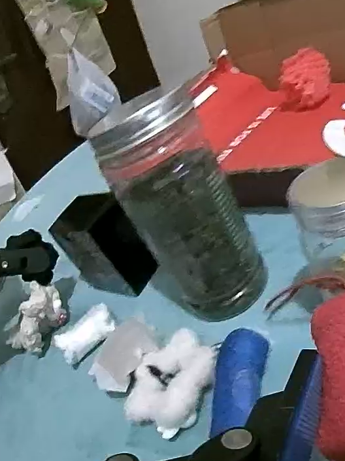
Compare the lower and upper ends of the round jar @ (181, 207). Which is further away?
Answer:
lower
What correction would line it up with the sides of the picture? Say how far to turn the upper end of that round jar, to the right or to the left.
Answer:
turn it right by 26 deg
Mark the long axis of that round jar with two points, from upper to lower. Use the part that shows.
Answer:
(133, 99) and (239, 313)
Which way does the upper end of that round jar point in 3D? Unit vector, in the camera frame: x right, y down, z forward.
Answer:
[-0.45, -0.78, -0.44]
